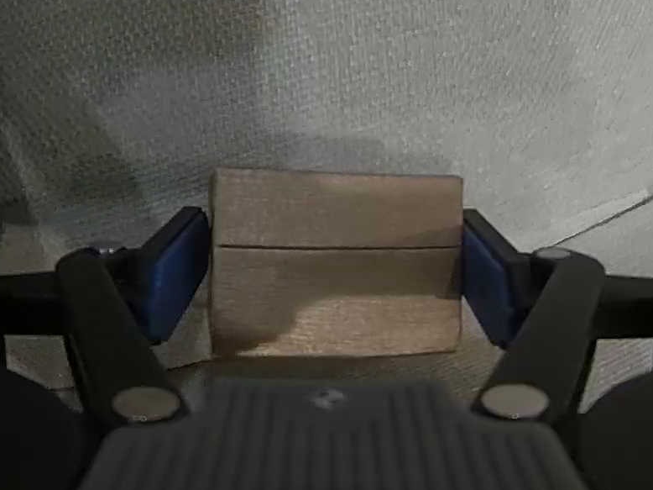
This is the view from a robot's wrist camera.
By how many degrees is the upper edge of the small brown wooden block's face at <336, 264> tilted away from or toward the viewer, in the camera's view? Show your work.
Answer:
Normal (right, down, forward): (0.10, 0.10, -0.99)
Result: 7 degrees toward
